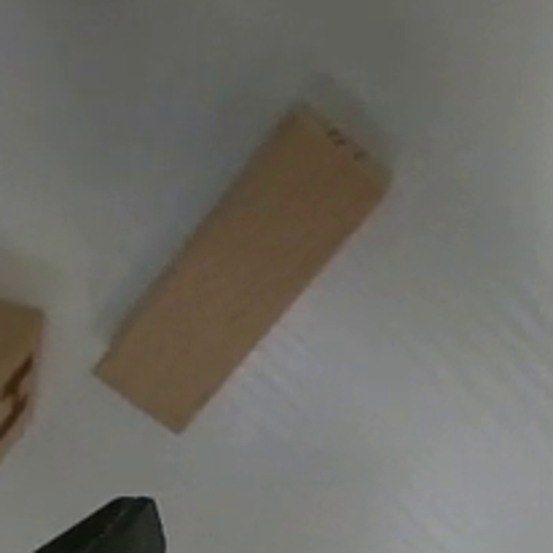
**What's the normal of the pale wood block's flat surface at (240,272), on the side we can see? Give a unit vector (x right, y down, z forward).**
[-0.15, 0.33, -0.93]

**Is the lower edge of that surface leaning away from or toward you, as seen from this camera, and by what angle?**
19° away from me

